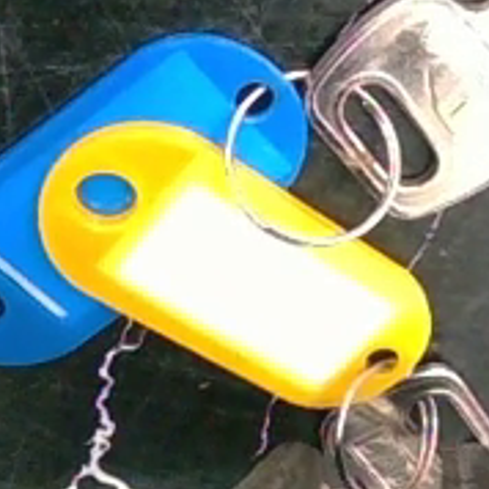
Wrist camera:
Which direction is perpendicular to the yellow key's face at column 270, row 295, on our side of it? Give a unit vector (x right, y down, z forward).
[0.17, 0.49, -0.85]
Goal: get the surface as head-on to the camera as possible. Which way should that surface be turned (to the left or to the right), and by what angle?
turn it 13° to the left
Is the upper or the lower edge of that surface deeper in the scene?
the lower edge
